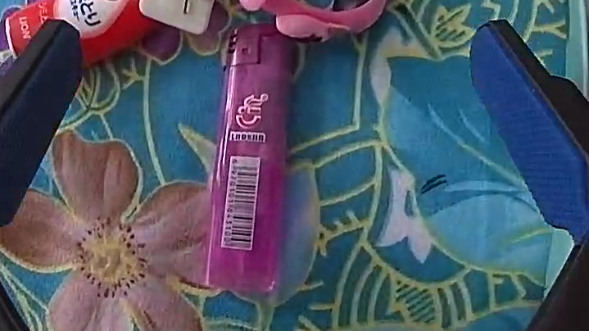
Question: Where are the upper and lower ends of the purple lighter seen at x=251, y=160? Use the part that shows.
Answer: x=258, y=23 and x=244, y=294

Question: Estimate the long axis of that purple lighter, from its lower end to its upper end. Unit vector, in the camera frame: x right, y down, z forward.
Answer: (0.02, -0.99, 0.16)

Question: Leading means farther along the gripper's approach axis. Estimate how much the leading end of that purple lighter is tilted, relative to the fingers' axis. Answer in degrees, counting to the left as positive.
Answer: -2

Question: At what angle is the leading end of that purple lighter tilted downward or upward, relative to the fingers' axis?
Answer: 34 degrees up

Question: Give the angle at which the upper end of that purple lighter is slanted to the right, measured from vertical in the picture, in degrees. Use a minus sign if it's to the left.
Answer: 3

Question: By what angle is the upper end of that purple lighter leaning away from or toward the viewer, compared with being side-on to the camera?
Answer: 10 degrees away

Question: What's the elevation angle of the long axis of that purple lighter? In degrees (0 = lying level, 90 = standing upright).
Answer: 3 degrees

